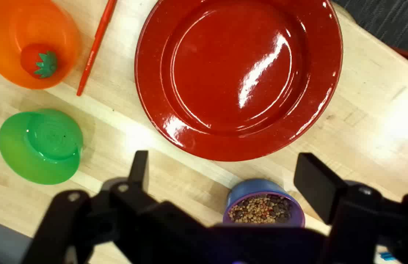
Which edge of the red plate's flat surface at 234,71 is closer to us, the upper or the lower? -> upper
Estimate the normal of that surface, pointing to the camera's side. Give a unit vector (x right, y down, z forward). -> x=0.03, y=0.40, z=-0.92
